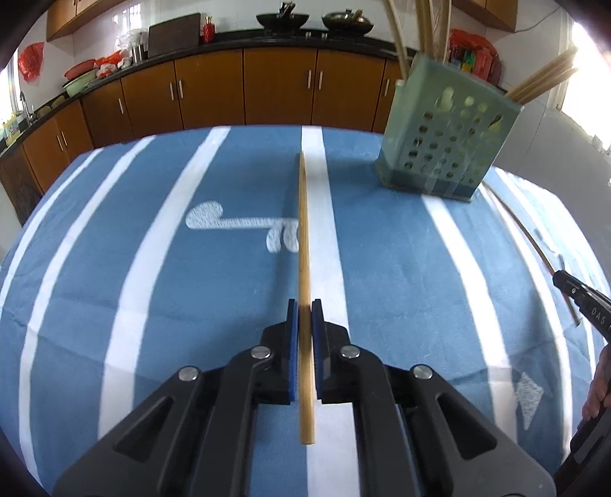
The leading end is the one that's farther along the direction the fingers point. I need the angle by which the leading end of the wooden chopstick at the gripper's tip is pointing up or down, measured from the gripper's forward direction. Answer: Up by 35°.
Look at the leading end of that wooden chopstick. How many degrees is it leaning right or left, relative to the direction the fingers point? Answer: Left by 1°.
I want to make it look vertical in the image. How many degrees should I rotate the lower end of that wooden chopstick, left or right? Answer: Turn it left by 1°.
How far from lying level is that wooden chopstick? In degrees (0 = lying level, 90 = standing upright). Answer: 1°.
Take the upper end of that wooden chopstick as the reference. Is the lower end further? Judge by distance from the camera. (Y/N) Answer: N
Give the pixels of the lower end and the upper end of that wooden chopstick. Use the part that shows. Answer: (308, 444) and (301, 151)
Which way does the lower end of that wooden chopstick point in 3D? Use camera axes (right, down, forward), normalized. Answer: [0.02, 0.77, -0.64]
